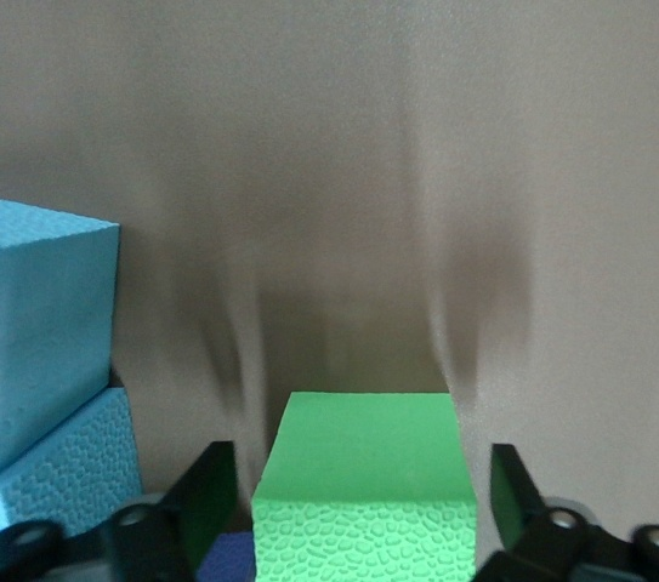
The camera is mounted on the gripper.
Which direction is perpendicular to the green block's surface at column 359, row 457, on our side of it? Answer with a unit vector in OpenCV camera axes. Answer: (-0.01, -0.96, -0.29)
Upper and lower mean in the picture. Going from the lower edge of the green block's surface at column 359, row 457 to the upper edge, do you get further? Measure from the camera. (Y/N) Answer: Y
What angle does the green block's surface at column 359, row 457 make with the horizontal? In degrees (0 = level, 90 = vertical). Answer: 87°
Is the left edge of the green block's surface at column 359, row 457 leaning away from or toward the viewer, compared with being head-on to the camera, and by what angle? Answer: 0°
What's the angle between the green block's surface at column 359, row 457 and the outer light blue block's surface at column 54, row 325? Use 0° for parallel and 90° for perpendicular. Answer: 81°
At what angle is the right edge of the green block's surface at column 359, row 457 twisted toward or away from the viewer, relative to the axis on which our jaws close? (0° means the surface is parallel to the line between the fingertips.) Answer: Away from the viewer by 3°
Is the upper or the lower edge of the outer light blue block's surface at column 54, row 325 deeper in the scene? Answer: The lower edge
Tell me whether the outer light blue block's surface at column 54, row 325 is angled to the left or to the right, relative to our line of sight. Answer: To the right
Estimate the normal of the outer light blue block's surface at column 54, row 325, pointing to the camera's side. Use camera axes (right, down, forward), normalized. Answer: (0.98, 0.18, -0.06)
